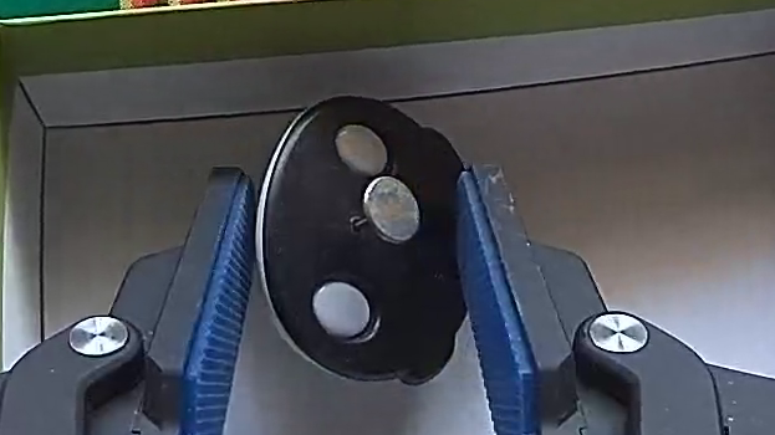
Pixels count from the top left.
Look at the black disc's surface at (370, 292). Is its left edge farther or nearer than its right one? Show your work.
Normal (right, down, forward): [0.46, -0.05, -0.89]
Result: Nearer.

